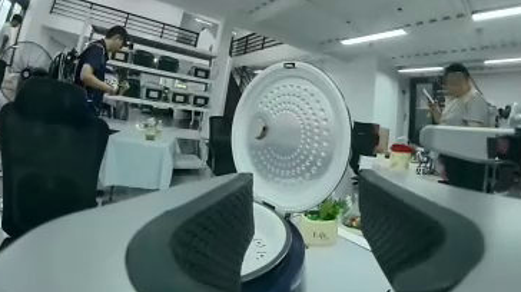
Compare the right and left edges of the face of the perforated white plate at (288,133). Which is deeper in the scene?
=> left
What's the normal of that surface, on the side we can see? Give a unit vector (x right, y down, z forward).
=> x=-0.70, y=0.02, z=-0.71
